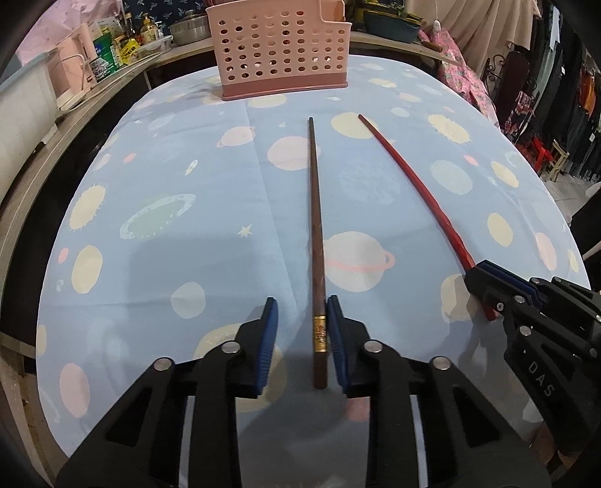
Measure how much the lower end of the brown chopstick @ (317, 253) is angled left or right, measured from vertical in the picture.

right by 2 deg

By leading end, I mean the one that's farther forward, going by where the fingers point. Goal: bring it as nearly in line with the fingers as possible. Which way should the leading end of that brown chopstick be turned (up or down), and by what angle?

turn it down by 44 deg

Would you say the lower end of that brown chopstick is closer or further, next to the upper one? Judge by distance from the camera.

closer

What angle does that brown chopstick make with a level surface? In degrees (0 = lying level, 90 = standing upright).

1 deg

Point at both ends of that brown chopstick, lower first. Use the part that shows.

(320, 389) and (310, 117)

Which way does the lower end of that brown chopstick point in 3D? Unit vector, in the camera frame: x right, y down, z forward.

x=0.00, y=0.86, z=-0.51

